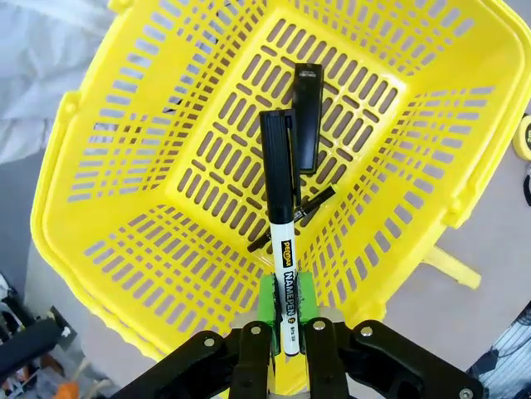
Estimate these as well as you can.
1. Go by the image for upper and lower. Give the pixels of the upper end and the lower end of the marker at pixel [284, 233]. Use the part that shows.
[277, 110] and [289, 355]
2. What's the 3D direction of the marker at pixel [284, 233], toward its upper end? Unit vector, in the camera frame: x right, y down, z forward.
x=-0.07, y=-0.96, z=-0.28
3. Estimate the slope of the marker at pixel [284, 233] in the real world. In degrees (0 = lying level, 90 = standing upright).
4°
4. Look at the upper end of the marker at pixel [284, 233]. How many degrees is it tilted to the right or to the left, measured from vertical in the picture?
to the left by 3°
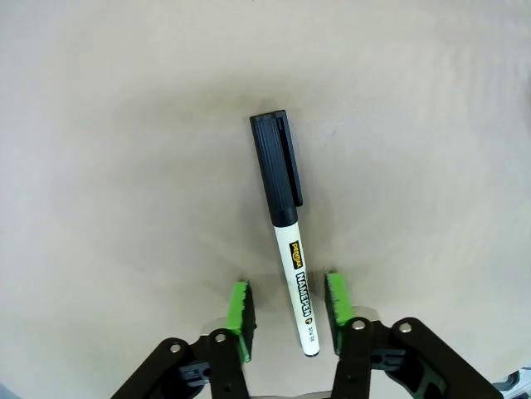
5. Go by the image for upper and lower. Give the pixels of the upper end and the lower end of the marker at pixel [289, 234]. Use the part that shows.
[267, 113] and [309, 356]
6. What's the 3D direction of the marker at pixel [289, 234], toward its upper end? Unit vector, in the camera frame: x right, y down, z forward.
x=-0.19, y=-0.94, z=-0.30
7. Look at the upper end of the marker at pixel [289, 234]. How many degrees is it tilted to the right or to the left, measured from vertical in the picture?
to the left by 10°
